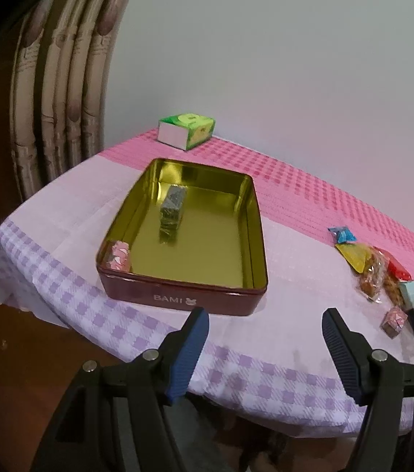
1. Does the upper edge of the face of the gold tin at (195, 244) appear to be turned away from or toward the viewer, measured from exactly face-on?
Away
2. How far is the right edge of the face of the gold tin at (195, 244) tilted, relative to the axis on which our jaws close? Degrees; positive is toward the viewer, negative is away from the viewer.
-19
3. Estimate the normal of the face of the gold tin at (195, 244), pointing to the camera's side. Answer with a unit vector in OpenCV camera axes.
[0.15, -0.70, -0.70]
